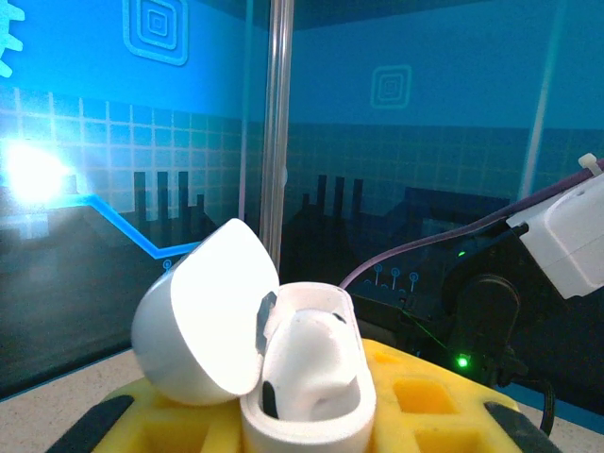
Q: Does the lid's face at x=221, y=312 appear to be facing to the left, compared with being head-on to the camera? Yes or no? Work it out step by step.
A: Normal (right, down, forward): x=0.82, y=-0.48, z=-0.31
Result: no
